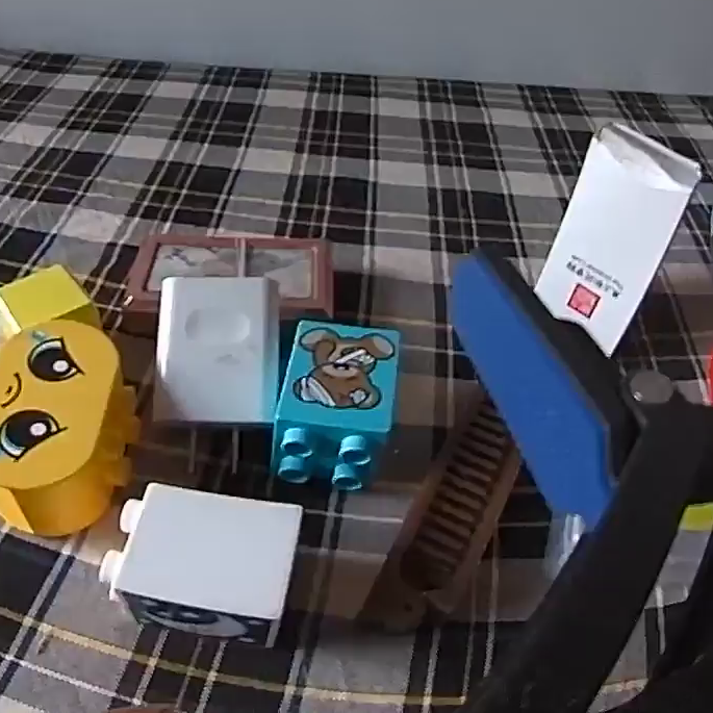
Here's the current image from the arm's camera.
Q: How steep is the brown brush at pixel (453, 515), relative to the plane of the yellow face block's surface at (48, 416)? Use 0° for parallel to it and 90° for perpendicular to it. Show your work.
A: Ends: upper (503, 393); lower (392, 630)
Axis, lower to upper (right, down, forward): (0.40, -0.69, 0.60)
Other normal: (0.11, -0.64, -0.76)
Result: 2 deg.
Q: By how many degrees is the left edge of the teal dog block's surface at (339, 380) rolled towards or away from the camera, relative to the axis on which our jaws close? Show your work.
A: Normal (right, down, forward): (0.11, -0.62, -0.78)
Line between the fingertips: (0.96, -0.06, 0.27)
Result: 4 deg away.
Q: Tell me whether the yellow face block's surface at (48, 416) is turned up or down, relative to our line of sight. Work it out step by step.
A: Normal (right, down, forward): (0.11, -0.64, -0.76)
Result: Up.
